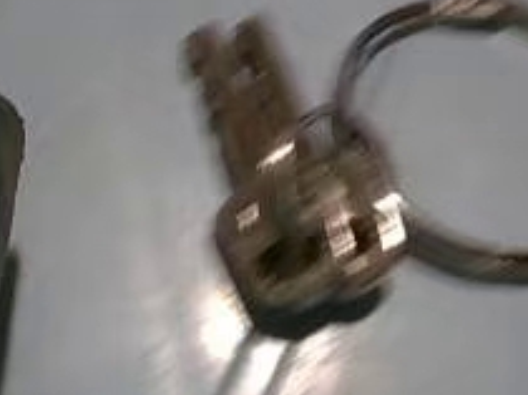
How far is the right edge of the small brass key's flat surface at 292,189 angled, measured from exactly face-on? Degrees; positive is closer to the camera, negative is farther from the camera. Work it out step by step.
Normal (right, down, forward): [0.04, -0.46, -0.89]
Result: -4

